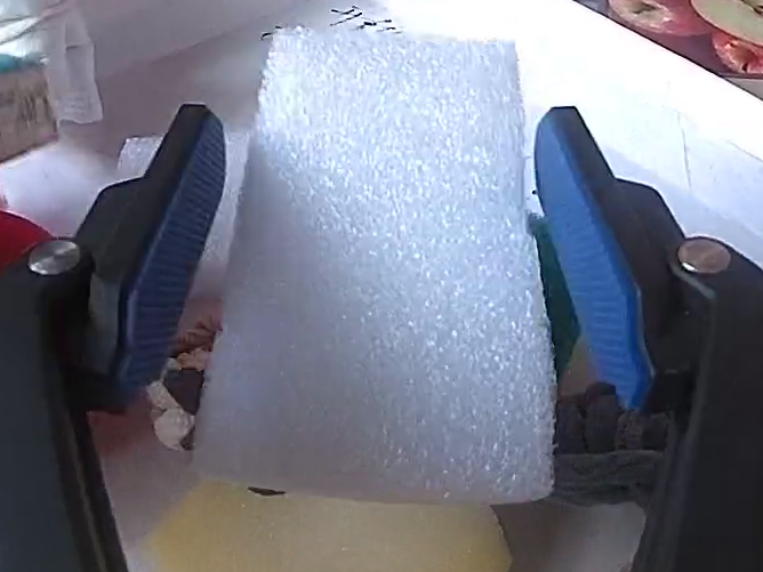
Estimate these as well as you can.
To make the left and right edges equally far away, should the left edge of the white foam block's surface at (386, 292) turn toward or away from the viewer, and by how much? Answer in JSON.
{"turn": "none", "degrees": 0}
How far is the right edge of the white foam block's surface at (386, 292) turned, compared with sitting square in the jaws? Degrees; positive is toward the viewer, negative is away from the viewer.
1
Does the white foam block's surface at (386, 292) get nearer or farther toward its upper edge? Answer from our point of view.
Farther.
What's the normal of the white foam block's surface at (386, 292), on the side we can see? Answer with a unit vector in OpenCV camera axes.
[-0.01, -0.34, -0.94]
